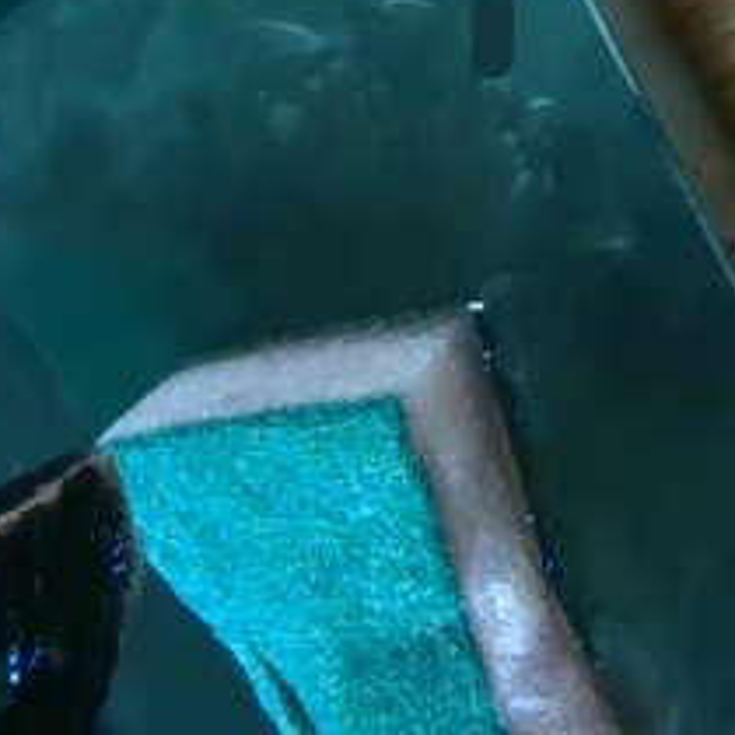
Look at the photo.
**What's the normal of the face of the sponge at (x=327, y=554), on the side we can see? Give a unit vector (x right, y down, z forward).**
(-0.46, 0.46, -0.76)

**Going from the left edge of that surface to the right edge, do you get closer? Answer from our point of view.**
yes

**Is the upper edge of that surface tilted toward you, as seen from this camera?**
yes

